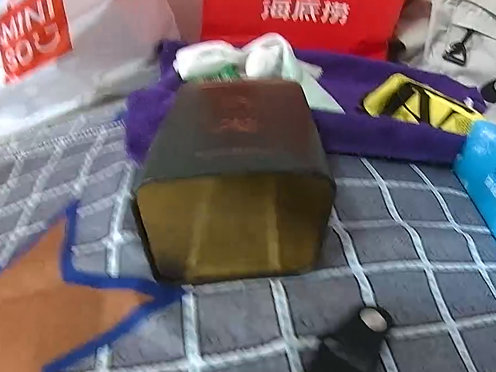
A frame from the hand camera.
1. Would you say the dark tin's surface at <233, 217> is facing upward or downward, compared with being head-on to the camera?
Down.
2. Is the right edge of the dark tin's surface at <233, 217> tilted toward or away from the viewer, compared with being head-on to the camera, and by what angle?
Away by 1°.
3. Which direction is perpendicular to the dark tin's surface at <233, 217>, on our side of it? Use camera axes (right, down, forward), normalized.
(0.03, 0.59, -0.81)
